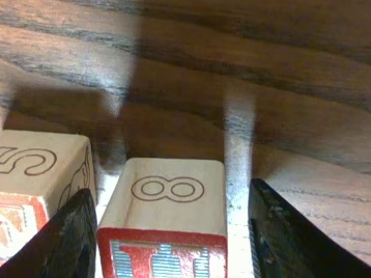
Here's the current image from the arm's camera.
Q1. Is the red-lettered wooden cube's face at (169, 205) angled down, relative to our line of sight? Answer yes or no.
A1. No.

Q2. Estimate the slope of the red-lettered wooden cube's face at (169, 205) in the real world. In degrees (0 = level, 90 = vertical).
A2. 86 deg.

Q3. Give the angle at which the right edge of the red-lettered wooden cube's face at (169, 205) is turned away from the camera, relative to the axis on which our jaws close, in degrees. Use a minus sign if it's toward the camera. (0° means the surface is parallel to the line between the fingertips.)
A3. -2

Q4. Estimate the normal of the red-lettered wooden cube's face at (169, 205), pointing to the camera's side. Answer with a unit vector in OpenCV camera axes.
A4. (0.01, -0.85, -0.53)

